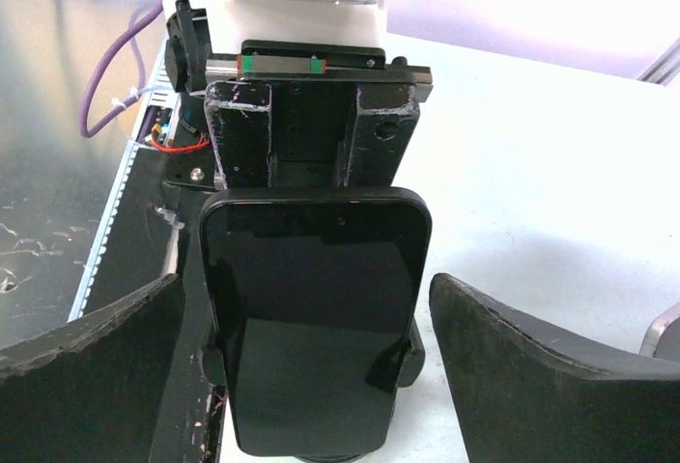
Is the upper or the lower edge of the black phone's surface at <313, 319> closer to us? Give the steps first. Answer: Normal (right, down, forward): (0.10, 0.55, -0.83)
Result: the upper edge
